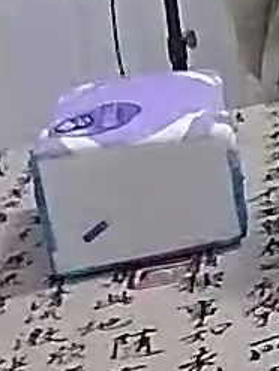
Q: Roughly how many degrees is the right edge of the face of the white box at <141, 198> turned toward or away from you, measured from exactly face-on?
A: toward by 2 degrees
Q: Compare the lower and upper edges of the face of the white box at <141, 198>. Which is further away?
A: lower
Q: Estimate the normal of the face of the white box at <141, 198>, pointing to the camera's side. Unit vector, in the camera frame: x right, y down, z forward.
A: [-0.03, 0.30, -0.95]
